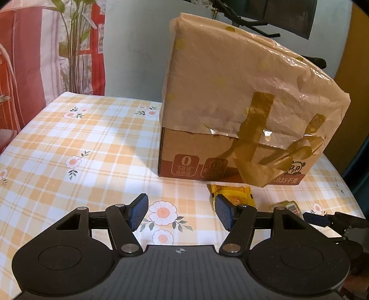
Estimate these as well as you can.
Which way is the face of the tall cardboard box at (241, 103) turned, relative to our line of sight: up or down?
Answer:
down
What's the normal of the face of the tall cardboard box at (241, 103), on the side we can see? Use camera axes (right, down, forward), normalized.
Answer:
(0.02, 0.64, -0.76)
